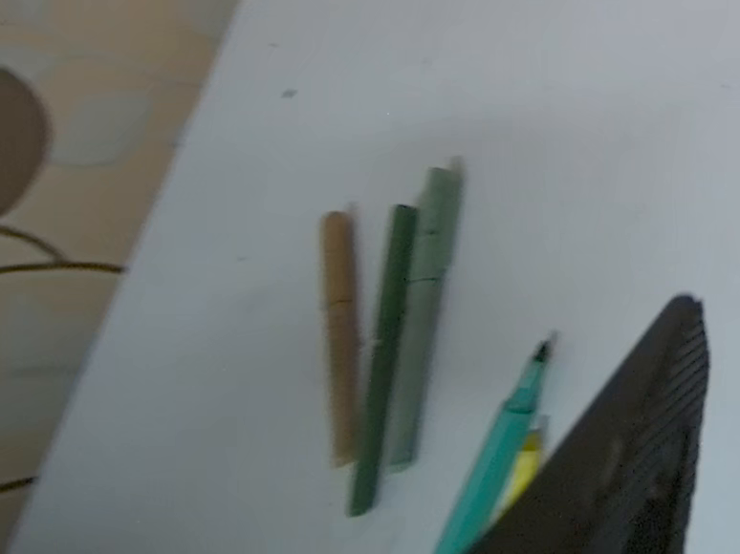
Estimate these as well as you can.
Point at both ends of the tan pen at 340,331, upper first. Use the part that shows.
336,211 and 345,464

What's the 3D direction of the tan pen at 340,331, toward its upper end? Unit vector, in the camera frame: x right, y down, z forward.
x=-0.15, y=-0.86, z=0.49

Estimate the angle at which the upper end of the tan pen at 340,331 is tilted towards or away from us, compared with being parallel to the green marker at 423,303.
away by 23 degrees

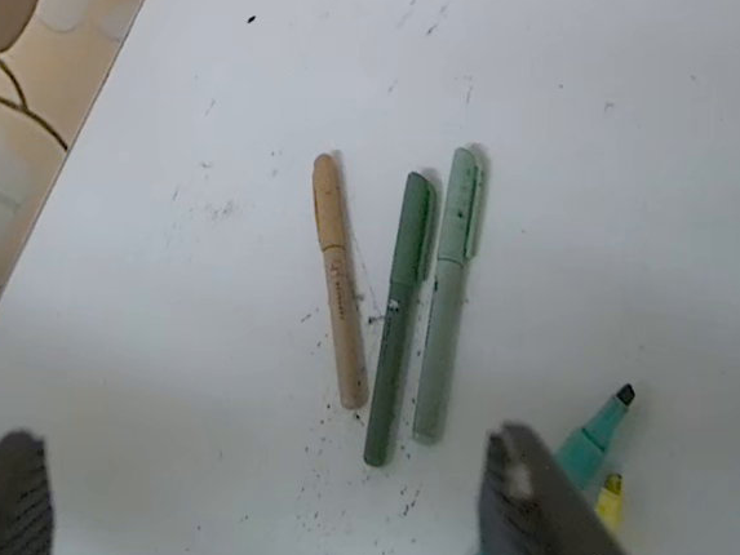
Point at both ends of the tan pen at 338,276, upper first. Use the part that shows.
322,154 and 357,408

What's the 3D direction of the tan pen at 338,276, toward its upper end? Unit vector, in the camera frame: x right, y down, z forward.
x=-0.14, y=-0.89, z=0.43

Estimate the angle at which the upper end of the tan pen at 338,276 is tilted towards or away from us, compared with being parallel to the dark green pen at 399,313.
away by 14 degrees

